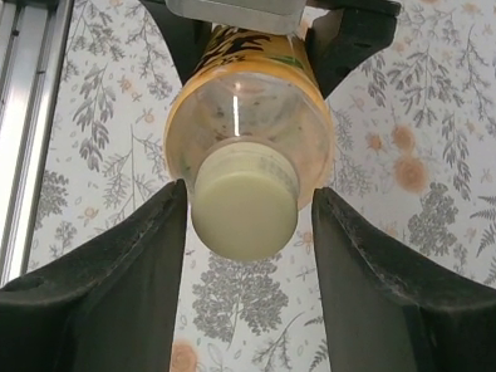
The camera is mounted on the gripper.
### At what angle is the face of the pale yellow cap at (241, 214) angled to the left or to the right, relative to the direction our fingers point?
6 degrees left.

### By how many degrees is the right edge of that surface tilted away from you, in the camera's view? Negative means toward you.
-7

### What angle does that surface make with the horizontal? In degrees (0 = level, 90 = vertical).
40 degrees.

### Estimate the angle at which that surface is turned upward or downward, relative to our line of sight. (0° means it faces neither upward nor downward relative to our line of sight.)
24 degrees down.

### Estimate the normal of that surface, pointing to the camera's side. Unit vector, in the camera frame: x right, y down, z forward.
[-0.11, 0.35, -0.93]

